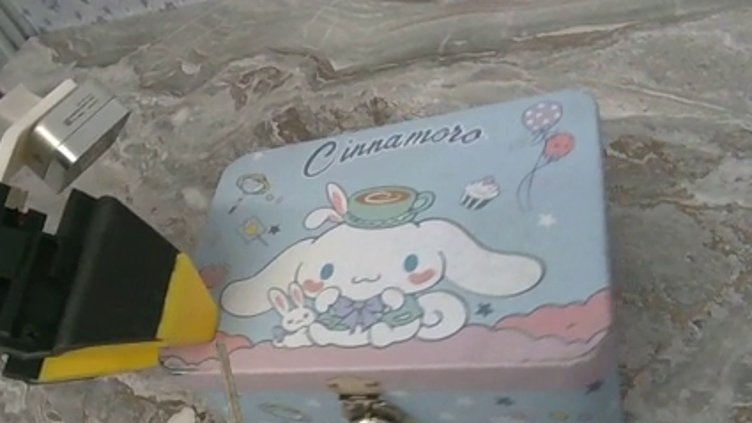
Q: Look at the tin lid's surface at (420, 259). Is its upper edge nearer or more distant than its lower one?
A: more distant
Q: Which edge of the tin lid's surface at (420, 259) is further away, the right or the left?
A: left
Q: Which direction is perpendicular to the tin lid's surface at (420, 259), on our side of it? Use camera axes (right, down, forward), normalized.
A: [-0.36, -0.57, -0.74]
